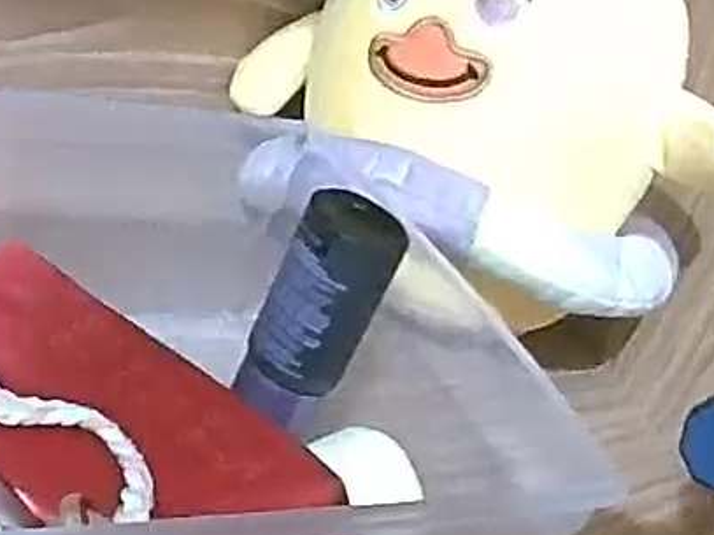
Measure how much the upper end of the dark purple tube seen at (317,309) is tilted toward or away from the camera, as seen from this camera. toward the camera by 26°
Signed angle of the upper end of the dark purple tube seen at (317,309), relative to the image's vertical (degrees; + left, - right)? -26
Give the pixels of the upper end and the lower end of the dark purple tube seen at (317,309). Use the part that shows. (368,200) and (263,416)
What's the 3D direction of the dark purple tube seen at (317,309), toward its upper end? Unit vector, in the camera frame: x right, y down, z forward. x=0.42, y=-0.82, z=-0.39
